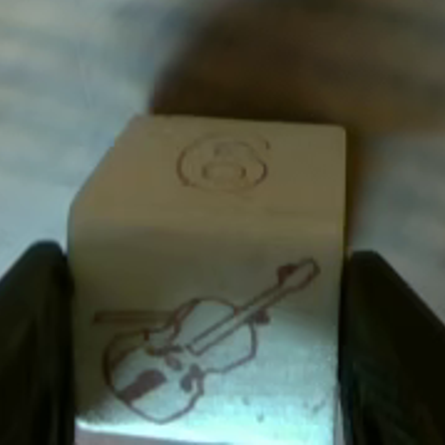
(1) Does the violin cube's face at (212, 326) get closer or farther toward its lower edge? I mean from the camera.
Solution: farther
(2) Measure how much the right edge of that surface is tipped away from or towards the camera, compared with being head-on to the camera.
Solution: 5° towards
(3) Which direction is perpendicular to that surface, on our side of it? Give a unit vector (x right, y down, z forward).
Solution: [-0.07, 0.39, -0.92]
